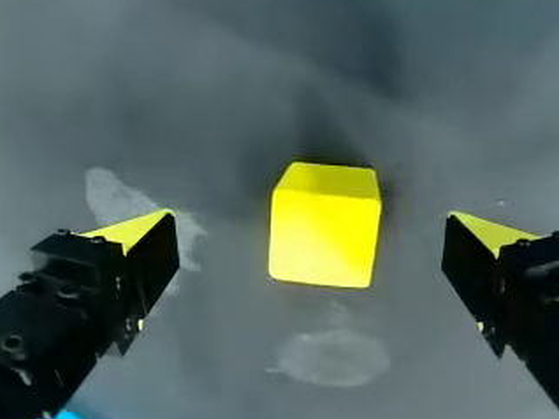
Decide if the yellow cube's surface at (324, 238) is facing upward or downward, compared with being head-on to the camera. Downward
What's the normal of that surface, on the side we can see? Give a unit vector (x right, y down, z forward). (-0.21, 0.37, -0.91)
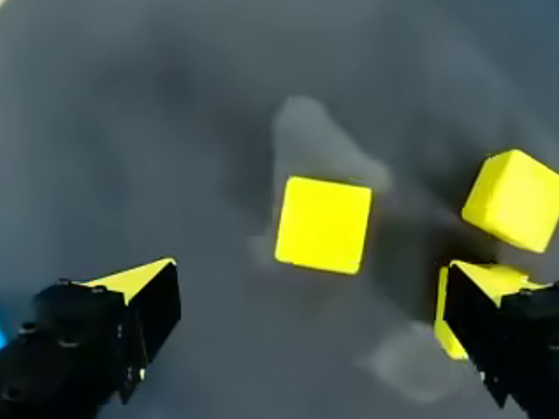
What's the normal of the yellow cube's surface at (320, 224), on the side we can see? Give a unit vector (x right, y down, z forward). (-0.16, 0.01, -0.99)
